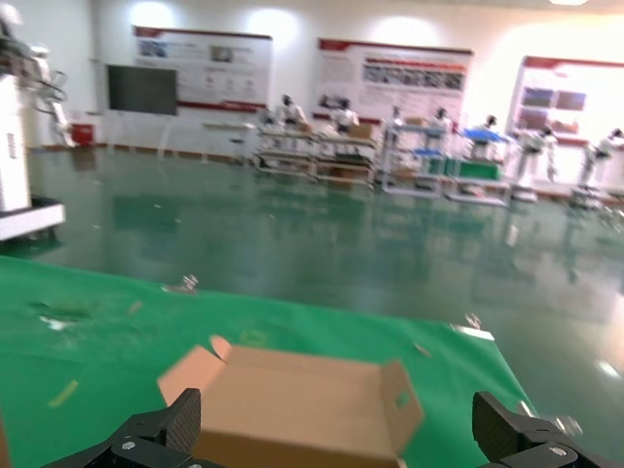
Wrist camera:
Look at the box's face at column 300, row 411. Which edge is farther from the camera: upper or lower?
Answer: the upper edge
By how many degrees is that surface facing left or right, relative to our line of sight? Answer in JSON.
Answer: {"direction": "right", "degrees": 6}
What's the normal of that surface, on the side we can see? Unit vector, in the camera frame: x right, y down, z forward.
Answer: (0.07, -0.99, -0.13)
